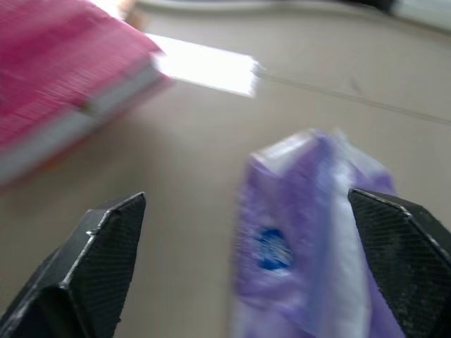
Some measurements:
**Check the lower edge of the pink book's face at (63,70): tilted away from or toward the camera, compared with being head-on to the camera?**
toward

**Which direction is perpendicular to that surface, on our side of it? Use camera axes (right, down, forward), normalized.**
(0.00, -0.49, -0.87)

